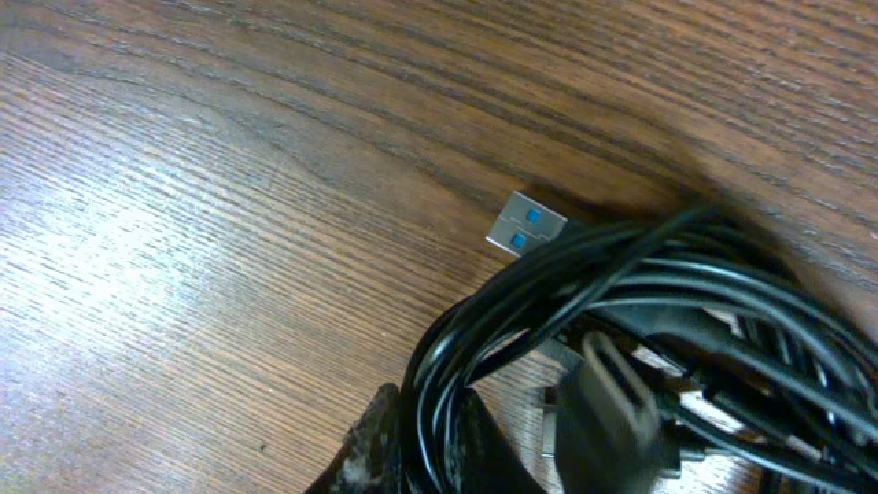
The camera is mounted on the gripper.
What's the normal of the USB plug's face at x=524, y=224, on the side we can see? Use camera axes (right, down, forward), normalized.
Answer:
(-0.25, 0.25, -0.94)
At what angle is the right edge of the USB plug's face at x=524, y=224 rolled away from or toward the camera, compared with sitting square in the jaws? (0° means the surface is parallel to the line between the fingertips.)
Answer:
15 degrees toward
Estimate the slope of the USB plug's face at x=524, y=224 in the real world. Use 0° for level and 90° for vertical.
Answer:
4 degrees
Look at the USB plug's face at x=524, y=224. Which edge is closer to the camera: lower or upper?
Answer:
Upper
